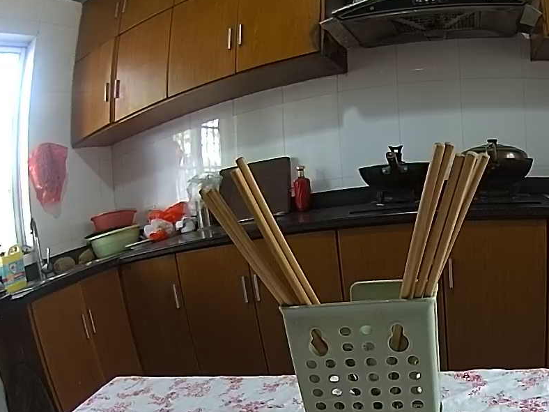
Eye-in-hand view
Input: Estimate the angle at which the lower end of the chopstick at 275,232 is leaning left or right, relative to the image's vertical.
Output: right by 27 degrees
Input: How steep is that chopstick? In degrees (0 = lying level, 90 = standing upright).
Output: 67 degrees
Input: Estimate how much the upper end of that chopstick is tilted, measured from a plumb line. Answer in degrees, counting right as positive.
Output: -21
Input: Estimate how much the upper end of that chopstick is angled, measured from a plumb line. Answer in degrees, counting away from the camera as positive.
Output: -12
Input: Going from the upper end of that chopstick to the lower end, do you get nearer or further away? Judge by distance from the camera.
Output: further away
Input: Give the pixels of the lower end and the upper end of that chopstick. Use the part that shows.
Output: 315,306 and 239,157
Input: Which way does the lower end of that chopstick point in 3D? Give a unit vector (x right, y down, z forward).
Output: [0.45, 0.87, 0.20]
